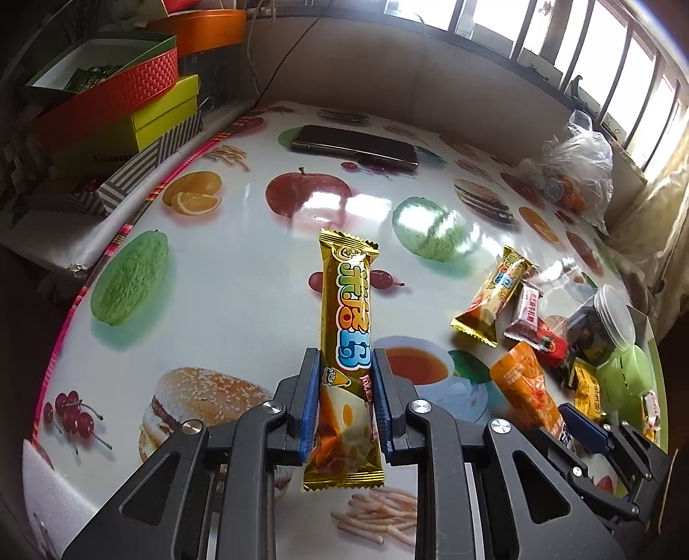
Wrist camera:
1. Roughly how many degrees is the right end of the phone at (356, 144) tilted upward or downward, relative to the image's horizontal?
11 deg down
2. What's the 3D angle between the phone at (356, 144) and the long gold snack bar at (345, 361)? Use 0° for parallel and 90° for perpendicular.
80 deg
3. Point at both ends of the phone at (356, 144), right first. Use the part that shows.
(419, 160) and (292, 135)
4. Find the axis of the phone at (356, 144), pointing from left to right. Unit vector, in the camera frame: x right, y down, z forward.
(0.98, 0.21, 0.02)
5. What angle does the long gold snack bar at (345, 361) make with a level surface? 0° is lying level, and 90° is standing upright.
3 deg
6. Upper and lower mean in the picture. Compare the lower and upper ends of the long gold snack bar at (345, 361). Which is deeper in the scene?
upper
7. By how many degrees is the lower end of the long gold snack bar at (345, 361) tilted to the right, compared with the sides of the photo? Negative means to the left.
1
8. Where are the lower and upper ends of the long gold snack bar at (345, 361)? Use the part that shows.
(347, 491) and (343, 229)
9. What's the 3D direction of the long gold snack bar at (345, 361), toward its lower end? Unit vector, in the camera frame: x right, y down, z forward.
(0.01, 0.84, -0.55)
